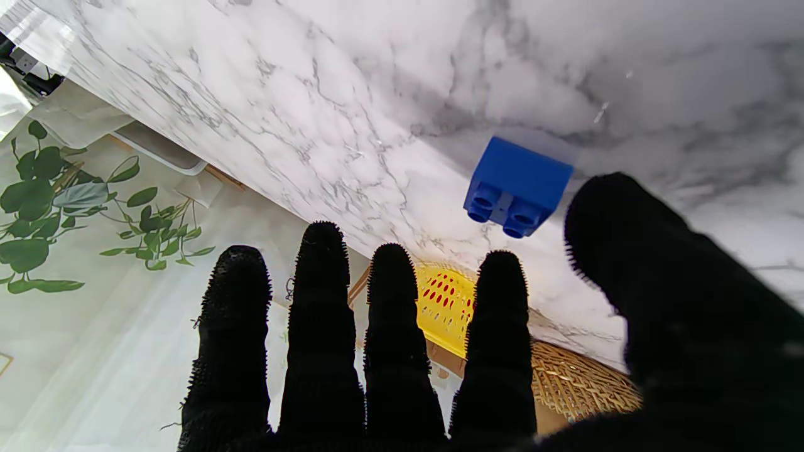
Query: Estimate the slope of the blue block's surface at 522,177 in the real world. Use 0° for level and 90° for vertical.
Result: 86 degrees
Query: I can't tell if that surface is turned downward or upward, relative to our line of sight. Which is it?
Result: Upward
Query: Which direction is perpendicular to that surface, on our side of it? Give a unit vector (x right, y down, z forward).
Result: (-0.08, -0.25, -0.96)
